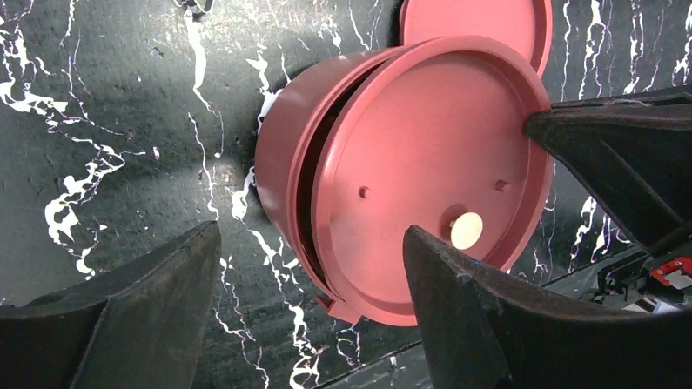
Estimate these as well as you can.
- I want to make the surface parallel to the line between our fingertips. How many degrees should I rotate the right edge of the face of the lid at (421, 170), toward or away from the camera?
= turn it toward the camera by 23 deg
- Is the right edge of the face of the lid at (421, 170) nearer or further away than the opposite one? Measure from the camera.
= further away
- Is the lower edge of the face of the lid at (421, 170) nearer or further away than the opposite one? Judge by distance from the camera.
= further away
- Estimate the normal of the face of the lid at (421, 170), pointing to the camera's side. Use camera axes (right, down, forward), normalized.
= [0.46, 0.31, -0.83]
